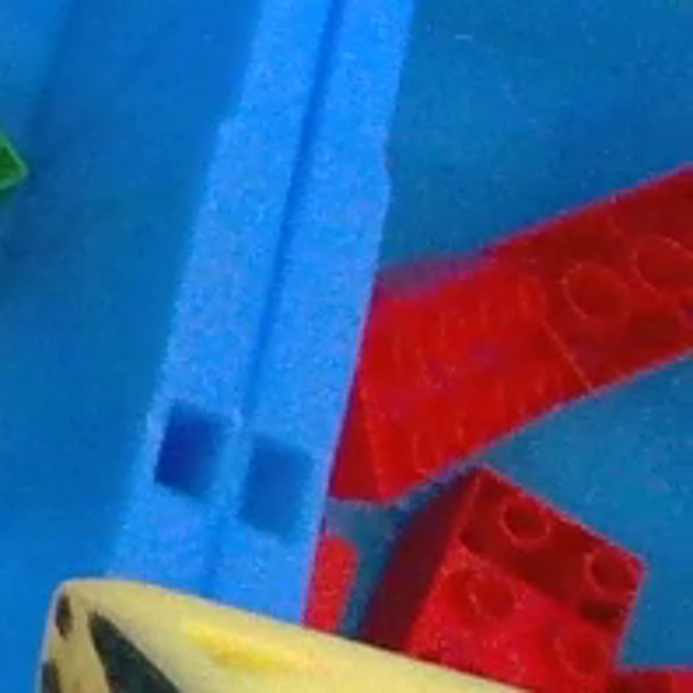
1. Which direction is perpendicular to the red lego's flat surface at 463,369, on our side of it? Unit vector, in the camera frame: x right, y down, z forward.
x=0.84, y=-0.05, z=-0.55
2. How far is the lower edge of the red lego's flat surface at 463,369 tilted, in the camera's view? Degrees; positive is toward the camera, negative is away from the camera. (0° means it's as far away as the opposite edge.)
6
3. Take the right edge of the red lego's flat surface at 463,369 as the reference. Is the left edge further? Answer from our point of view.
Nope.
